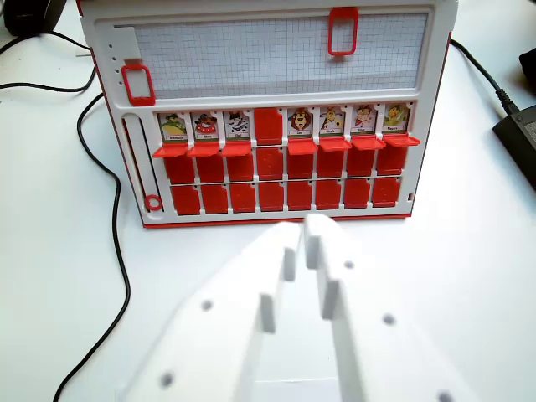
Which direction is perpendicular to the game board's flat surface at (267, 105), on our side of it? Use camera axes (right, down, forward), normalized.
[0.02, 0.52, -0.85]
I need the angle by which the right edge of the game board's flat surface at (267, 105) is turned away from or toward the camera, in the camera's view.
1 deg away from the camera.
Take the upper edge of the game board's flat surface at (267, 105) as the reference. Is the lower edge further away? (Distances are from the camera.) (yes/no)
Yes.
